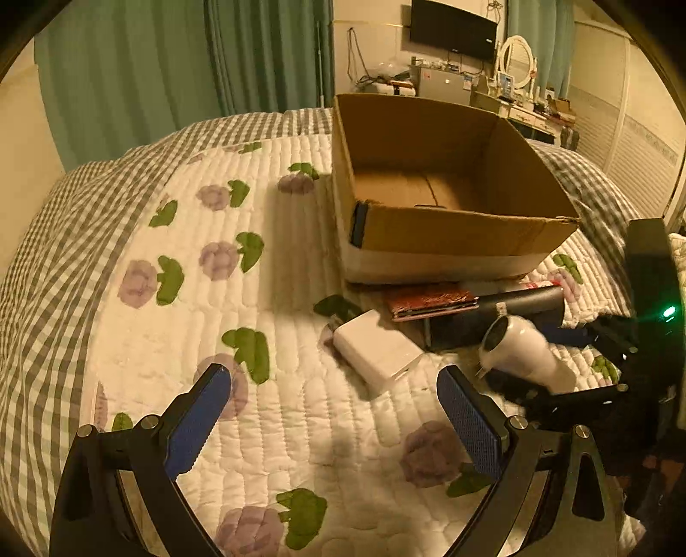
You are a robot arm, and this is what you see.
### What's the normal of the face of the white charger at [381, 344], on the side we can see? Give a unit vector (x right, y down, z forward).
[0.05, -0.73, -0.69]

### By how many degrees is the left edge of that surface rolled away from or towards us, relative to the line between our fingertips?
1° towards us

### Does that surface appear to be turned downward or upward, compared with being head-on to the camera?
Upward

